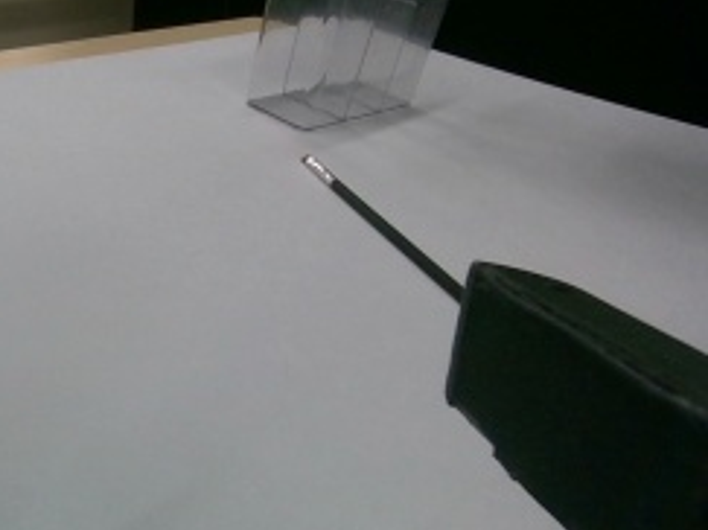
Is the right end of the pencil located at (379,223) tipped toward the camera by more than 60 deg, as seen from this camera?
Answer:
no
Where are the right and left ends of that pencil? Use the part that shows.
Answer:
(461,296) and (303,156)
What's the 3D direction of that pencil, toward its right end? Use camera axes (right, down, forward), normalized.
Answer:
x=0.53, y=0.58, z=-0.61
